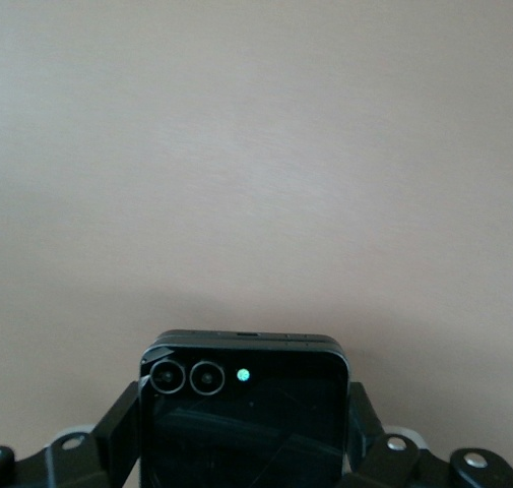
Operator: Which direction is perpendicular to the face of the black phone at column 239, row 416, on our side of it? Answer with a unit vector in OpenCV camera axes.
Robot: [-0.04, 0.13, -0.99]
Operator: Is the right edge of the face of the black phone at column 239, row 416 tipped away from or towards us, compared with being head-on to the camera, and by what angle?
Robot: towards us by 5°
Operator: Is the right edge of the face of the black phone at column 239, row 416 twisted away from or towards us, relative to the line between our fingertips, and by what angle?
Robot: 0°
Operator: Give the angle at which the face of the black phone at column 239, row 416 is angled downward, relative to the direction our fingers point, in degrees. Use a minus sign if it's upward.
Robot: 3
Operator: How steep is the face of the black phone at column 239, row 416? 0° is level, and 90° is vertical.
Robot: 9°
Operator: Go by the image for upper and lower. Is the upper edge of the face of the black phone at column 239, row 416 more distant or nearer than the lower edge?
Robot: nearer
